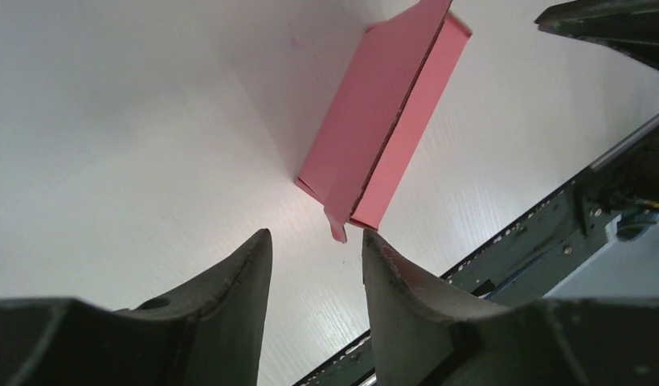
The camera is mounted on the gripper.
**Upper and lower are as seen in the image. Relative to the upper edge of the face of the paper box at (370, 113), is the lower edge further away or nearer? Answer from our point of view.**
Nearer

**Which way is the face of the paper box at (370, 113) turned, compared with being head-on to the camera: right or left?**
Left

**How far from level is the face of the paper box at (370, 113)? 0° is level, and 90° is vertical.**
87°

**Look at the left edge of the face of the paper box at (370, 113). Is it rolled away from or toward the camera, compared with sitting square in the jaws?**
Away from the camera

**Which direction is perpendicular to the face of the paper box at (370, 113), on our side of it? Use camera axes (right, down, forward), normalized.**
(-0.84, -0.35, -0.41)

